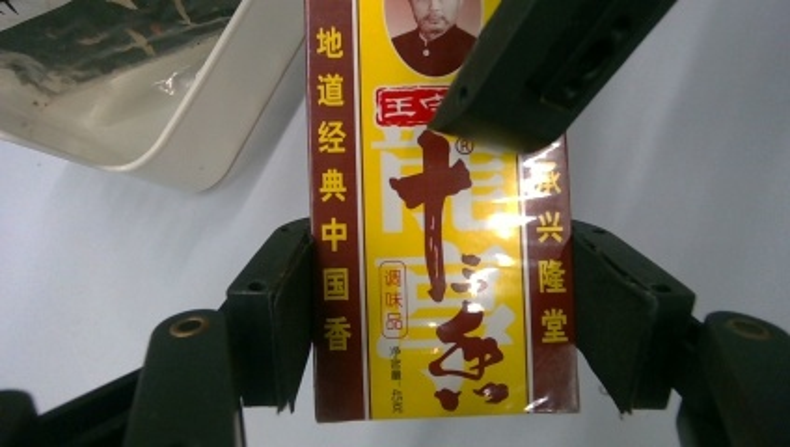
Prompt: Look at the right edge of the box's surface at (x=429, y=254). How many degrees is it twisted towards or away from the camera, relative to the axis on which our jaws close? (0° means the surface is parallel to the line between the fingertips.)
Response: Towards by 2 degrees

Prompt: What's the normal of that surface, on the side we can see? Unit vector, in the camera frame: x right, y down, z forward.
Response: x=-0.04, y=-0.02, z=-1.00

